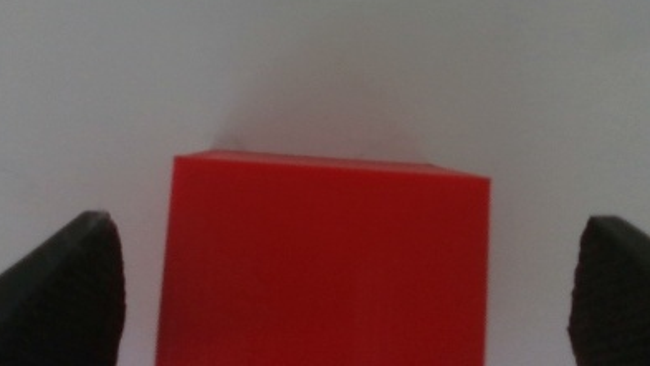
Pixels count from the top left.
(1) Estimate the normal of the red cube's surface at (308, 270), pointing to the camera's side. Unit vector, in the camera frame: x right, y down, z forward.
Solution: x=0.09, y=0.07, z=-0.99
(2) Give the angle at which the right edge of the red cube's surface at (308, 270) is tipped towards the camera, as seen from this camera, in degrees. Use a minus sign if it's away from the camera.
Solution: -4
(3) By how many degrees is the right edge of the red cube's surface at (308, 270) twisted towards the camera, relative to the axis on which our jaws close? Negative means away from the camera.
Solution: -4
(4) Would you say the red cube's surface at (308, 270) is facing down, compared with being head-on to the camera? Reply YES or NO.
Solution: YES
